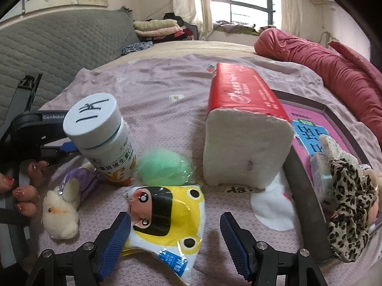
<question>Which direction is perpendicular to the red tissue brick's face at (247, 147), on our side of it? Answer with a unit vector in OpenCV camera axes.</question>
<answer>x=-0.15, y=0.63, z=-0.76</answer>
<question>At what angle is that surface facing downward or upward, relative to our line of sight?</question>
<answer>Downward by 41°.</answer>
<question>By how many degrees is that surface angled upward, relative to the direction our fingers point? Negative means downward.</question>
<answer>-36</answer>
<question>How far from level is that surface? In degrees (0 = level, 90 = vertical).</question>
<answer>87°.</answer>
